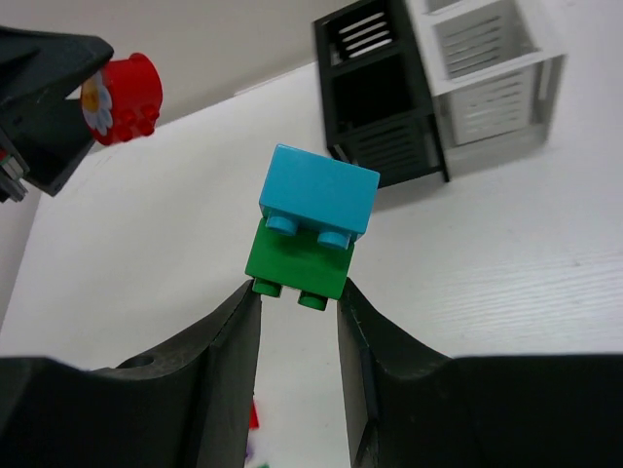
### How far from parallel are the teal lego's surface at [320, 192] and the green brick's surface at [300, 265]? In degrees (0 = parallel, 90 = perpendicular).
6 degrees

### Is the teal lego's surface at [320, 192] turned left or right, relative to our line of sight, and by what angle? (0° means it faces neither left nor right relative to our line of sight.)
6 degrees right

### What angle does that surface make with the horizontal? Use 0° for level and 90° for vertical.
32 degrees

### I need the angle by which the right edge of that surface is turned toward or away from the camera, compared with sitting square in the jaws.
5 degrees away from the camera

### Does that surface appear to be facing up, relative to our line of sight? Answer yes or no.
yes

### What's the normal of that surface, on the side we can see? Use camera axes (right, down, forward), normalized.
(0.07, -0.17, -0.98)

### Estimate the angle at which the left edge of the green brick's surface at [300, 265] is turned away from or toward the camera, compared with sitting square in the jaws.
4 degrees toward the camera

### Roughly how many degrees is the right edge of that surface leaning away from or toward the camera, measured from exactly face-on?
2 degrees away from the camera

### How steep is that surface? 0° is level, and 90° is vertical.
34 degrees

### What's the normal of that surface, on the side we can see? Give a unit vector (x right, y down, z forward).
(0.07, -0.06, -1.00)

